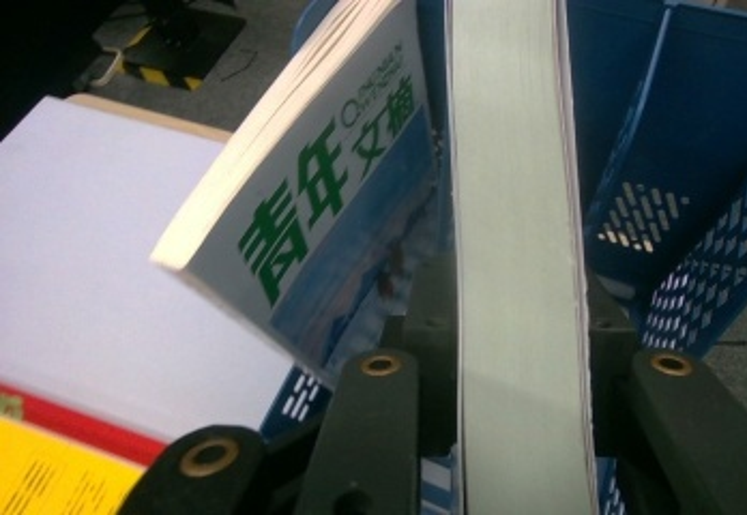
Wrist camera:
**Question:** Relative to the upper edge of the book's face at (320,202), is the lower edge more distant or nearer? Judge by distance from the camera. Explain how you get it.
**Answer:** Normal (right, down, forward): (0.83, 0.36, -0.42)
Result: More distant

